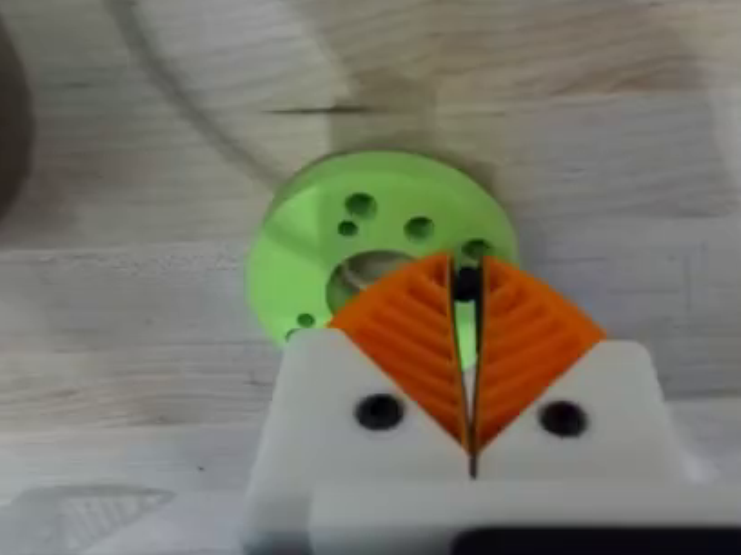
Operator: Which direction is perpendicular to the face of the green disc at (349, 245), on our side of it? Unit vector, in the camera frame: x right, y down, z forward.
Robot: (-0.07, 0.59, -0.81)
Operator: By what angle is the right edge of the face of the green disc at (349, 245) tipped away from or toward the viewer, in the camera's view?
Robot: Toward by 7°.
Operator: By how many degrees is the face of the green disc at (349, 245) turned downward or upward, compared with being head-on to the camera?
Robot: Down by 33°.
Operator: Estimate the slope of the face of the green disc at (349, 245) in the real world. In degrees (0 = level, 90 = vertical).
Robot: 2°.
